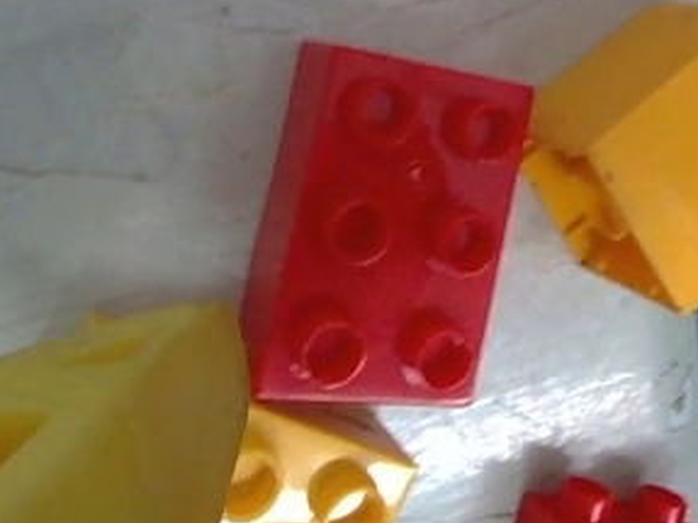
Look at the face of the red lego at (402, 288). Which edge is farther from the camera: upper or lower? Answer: The lower edge
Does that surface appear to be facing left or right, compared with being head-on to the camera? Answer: Right
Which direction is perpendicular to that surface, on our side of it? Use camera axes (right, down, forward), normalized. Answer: (0.28, 0.22, -0.93)
